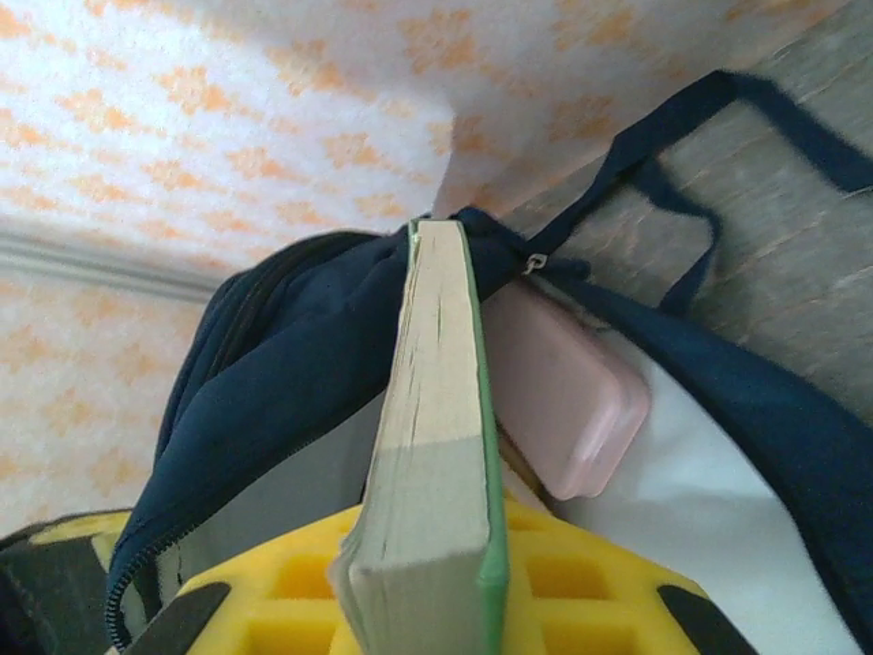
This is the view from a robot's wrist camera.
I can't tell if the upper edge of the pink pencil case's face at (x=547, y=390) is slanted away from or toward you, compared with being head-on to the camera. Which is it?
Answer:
away
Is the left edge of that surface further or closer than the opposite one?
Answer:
further
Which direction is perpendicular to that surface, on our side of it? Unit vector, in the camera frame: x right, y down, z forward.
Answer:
(-0.83, -0.20, -0.52)
